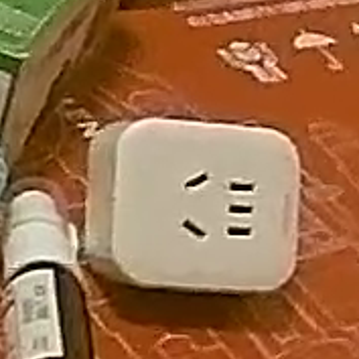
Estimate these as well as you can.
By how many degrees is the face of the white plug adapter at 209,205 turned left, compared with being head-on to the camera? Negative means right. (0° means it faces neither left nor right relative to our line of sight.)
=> -22
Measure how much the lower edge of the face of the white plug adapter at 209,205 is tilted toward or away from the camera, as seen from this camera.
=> toward by 1°
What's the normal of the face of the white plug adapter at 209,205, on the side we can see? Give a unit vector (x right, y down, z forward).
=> x=0.36, y=-0.03, z=-0.93
